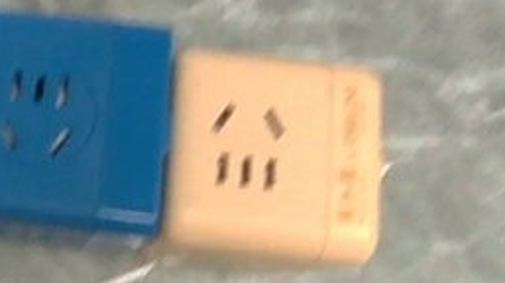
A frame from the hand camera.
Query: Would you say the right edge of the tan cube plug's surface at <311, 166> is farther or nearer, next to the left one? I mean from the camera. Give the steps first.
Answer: Normal (right, down, forward): [0.31, -0.19, -0.93]
Result: Farther
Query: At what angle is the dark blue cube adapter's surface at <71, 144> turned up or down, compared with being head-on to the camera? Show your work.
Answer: Normal (right, down, forward): [0.26, -0.22, -0.94]
Result: 12° up
